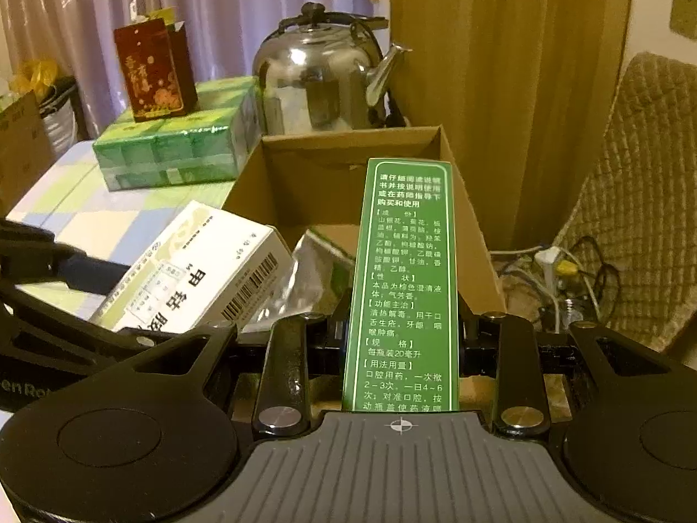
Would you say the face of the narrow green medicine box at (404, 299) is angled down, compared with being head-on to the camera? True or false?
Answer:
False
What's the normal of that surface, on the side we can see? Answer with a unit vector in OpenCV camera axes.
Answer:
x=-0.09, y=-0.50, z=-0.86
